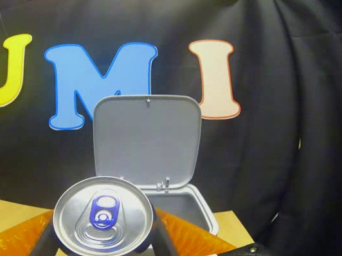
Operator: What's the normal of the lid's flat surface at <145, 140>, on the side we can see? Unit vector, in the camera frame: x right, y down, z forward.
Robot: (0.21, 0.31, -0.93)
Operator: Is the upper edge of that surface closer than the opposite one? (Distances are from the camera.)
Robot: Yes
